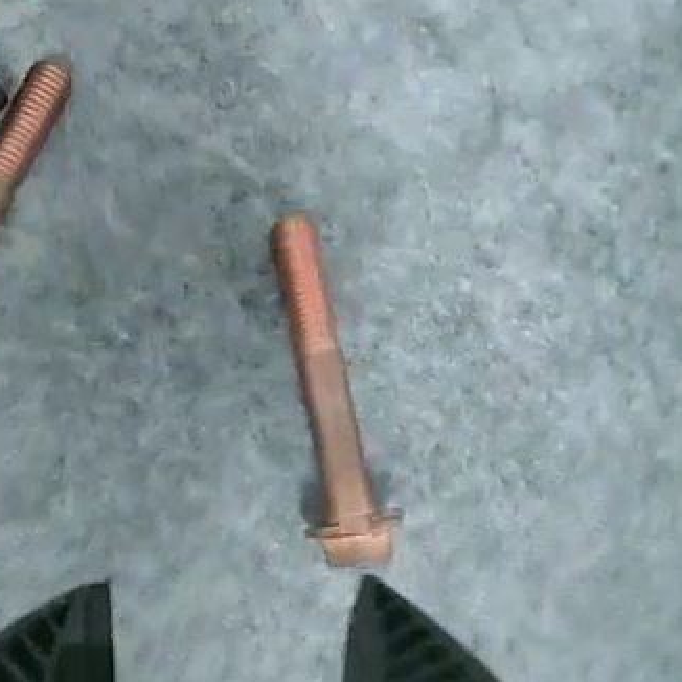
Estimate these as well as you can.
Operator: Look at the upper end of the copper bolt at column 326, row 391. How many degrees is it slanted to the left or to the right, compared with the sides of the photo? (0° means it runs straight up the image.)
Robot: 11 deg left
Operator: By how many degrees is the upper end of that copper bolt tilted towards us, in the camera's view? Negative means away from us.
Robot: -5
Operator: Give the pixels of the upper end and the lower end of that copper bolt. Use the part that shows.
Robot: column 290, row 214 and column 362, row 566
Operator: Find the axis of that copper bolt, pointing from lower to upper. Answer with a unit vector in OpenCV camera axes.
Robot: x=-0.21, y=-0.97, z=0.14
